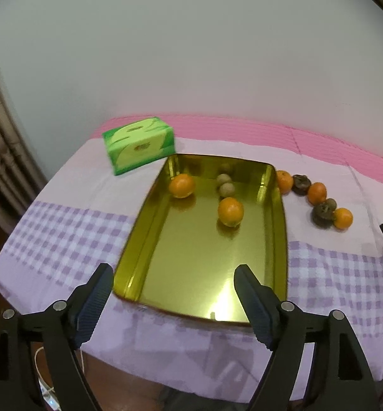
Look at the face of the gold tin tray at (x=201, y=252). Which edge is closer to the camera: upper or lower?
The lower edge.

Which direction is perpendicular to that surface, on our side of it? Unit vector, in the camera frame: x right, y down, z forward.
[-0.03, -0.66, -0.75]

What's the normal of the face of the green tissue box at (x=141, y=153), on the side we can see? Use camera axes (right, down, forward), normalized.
[0.47, 0.61, -0.64]

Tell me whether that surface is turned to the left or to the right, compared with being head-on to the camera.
To the right.

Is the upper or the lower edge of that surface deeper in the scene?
The lower edge.

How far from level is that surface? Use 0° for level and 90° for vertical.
87°.

